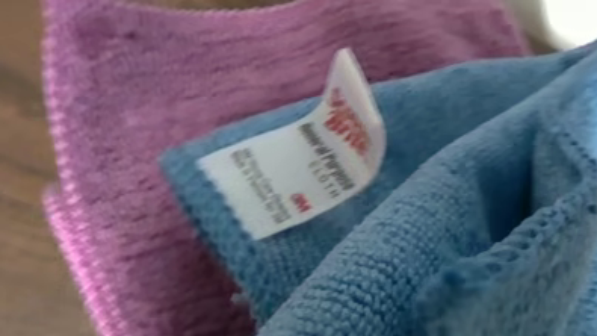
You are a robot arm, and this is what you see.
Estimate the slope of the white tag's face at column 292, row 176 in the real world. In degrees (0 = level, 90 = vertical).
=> 22 degrees.
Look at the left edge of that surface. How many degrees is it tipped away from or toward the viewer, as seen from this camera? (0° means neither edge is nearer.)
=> 2 degrees toward.
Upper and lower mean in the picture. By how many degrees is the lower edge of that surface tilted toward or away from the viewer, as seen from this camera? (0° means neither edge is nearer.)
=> 33 degrees toward.
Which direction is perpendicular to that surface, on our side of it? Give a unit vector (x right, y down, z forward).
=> x=0.05, y=-0.55, z=-0.83
